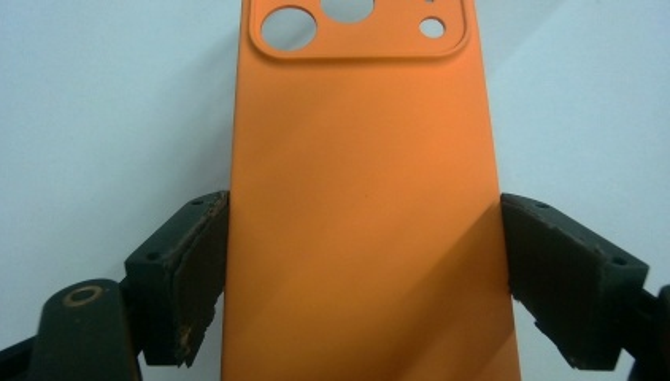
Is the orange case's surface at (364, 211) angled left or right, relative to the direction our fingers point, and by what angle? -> 0°
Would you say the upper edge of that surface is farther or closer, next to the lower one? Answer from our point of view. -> farther
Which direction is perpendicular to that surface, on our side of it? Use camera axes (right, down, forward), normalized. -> (0.01, -0.21, -0.98)
